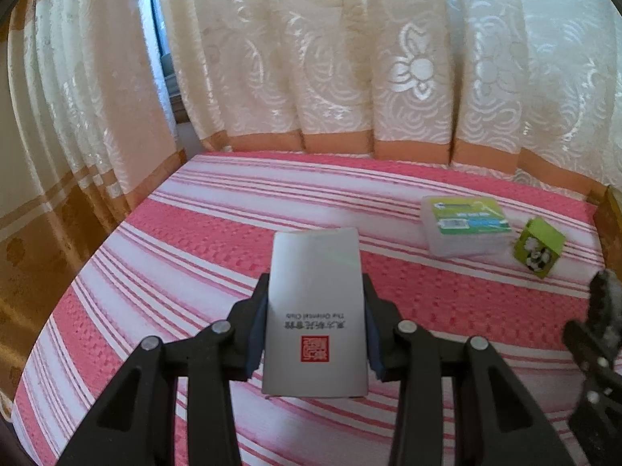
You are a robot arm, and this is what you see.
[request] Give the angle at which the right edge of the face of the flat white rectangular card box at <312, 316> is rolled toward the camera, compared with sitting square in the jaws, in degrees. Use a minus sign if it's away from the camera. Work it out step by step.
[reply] Normal (right, down, forward): x=-0.10, y=-0.54, z=-0.84
Line between the fingertips: x=1.00, y=0.01, z=0.00
Result: 6
